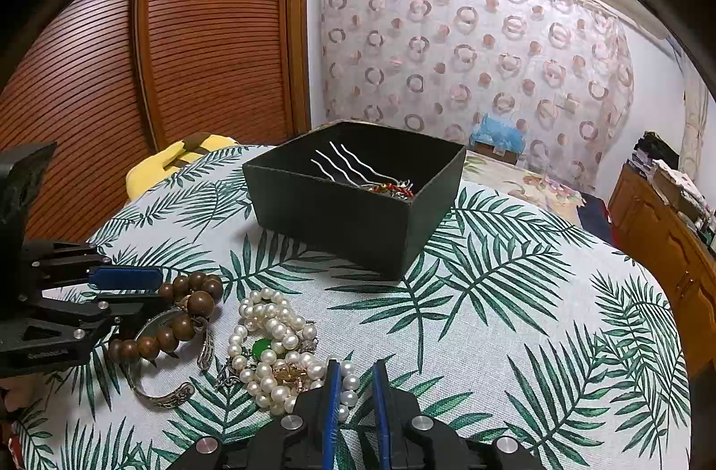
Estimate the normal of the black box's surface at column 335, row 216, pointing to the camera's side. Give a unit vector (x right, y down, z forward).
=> x=-0.52, y=0.53, z=-0.67
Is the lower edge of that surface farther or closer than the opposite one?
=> Farther
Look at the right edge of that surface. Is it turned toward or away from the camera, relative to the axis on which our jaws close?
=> Toward the camera
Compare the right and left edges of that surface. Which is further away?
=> The left edge
